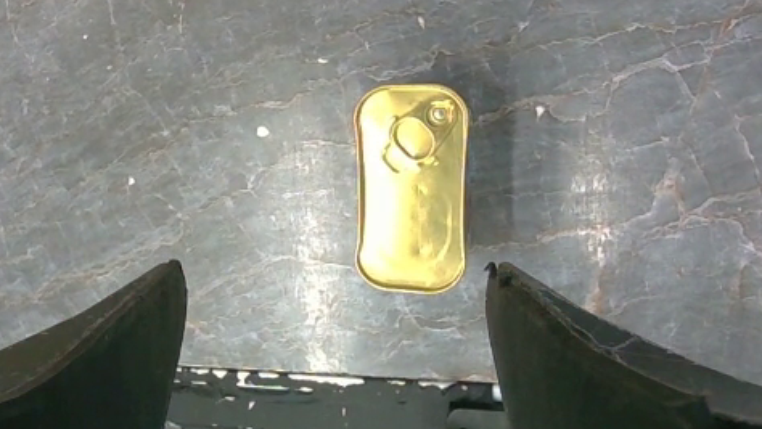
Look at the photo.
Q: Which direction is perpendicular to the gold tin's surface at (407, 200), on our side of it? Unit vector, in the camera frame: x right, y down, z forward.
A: (-0.24, 0.14, -0.96)
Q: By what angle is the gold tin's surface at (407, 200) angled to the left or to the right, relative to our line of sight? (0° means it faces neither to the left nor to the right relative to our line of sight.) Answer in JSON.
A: {"direction": "left", "degrees": 12}
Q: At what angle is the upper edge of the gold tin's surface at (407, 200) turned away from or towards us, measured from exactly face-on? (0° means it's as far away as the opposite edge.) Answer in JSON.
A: {"direction": "towards", "degrees": 7}
